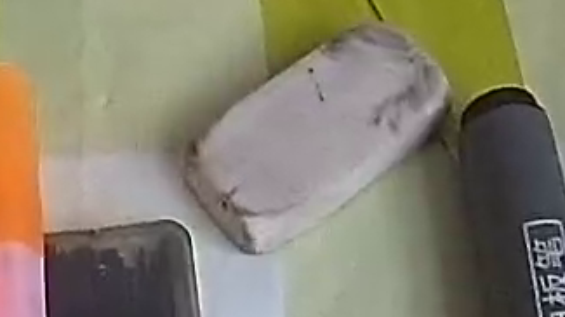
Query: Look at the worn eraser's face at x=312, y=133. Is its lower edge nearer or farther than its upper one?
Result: nearer
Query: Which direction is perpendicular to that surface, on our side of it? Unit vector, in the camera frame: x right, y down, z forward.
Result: (0.07, -0.54, -0.84)
